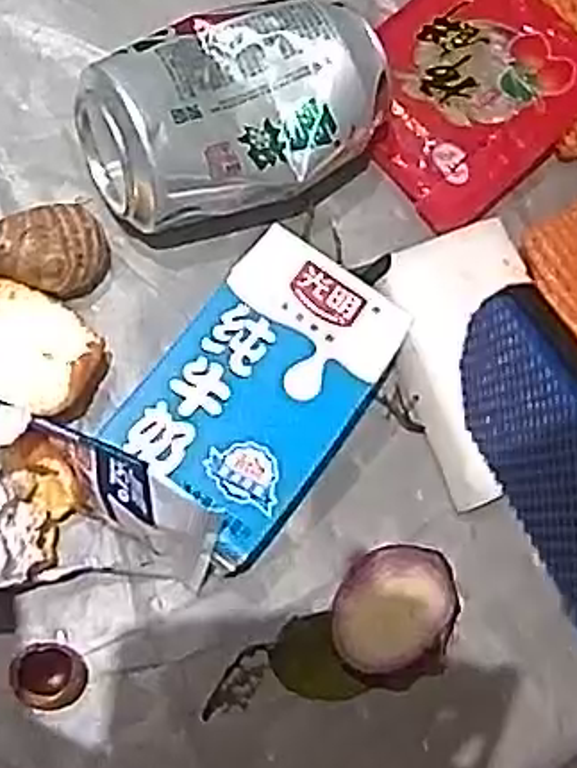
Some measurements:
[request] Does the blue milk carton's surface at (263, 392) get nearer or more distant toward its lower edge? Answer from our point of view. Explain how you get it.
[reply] Normal (right, down, forward): (0.21, -0.30, -0.93)
Result: Nearer
